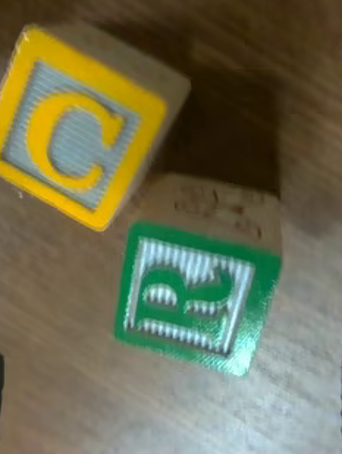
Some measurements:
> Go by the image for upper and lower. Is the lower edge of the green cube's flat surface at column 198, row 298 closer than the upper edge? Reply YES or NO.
NO
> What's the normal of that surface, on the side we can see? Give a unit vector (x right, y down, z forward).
(-0.17, 0.40, -0.90)
